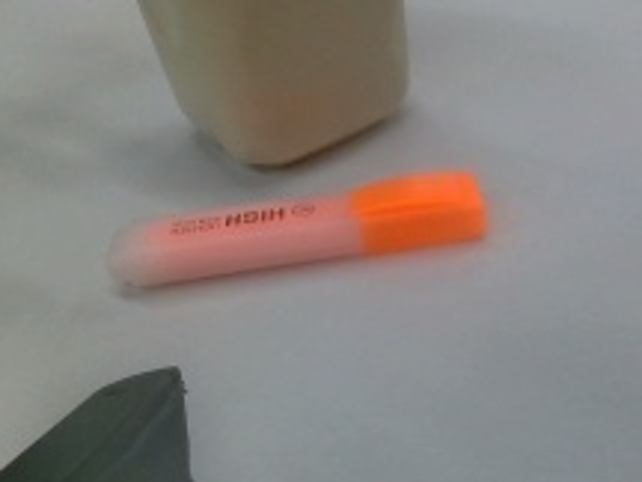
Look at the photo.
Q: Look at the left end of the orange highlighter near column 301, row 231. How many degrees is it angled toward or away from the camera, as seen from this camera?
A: 6 degrees away
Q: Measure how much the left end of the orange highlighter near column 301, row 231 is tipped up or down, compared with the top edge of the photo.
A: 9 degrees down
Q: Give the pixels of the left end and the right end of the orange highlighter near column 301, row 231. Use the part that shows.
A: column 109, row 263 and column 483, row 201
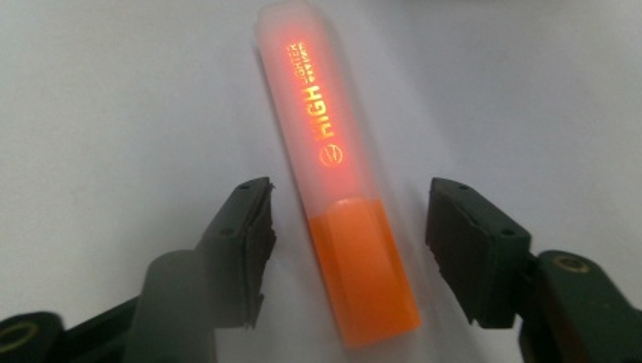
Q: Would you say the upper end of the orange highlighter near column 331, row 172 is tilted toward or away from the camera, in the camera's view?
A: away
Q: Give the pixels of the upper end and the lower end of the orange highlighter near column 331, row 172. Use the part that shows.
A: column 282, row 2 and column 379, row 340
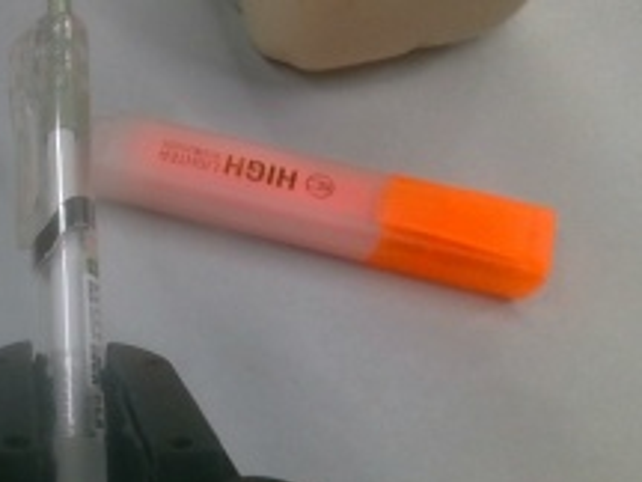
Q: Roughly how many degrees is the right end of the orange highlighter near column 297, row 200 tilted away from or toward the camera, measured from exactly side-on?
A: 9 degrees away
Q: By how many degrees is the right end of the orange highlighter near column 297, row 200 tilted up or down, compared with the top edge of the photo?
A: 13 degrees down
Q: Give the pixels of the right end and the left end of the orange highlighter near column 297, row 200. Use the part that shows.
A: column 553, row 261 and column 89, row 150
